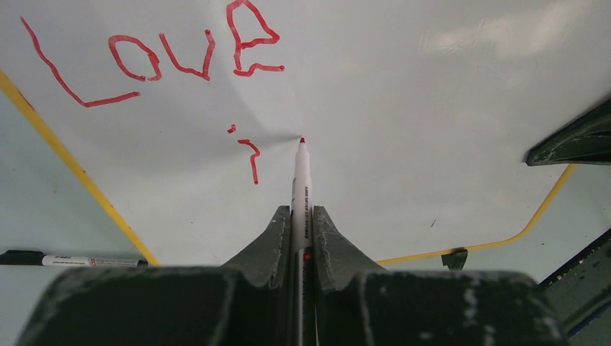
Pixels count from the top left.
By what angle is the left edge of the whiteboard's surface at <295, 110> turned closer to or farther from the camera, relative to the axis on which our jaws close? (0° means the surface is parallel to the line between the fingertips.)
closer by 4°
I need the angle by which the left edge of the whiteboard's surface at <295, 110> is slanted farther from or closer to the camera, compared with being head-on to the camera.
closer by 3°
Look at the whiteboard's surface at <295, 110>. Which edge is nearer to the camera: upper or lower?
upper
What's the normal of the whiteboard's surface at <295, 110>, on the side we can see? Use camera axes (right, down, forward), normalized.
x=0.07, y=0.68, z=-0.73
